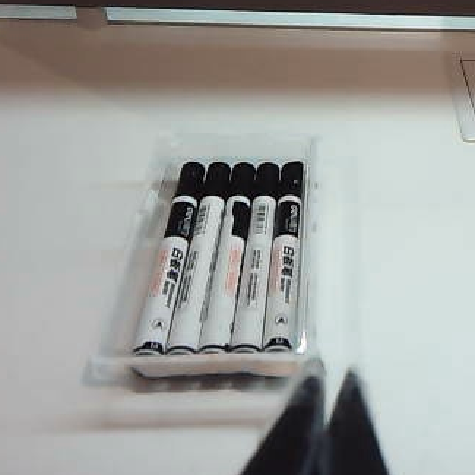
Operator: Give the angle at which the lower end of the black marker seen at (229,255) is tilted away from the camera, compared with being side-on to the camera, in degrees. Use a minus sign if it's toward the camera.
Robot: -40
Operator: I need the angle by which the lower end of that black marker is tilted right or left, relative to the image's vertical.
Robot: 10° left.
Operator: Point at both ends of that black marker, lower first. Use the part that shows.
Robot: (211,353) and (245,162)
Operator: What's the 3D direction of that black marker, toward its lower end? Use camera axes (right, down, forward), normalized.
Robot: [-0.11, 0.75, -0.65]
